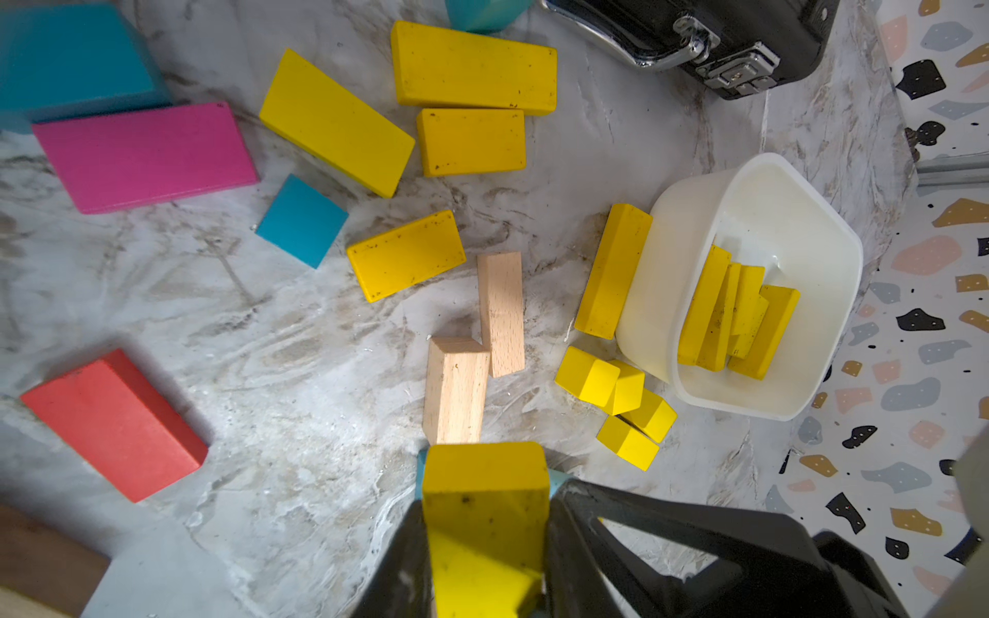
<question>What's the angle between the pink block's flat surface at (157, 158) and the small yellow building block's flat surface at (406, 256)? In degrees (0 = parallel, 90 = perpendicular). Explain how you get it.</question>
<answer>Normal (right, down, forward): [0.45, 0.22, -0.86]
Other normal: [0.46, 0.20, -0.87]
Result: 1°</answer>
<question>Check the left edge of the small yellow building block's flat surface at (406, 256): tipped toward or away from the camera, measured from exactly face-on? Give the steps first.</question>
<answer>Normal (right, down, forward): [0.46, 0.20, -0.87]
Result: Toward</answer>
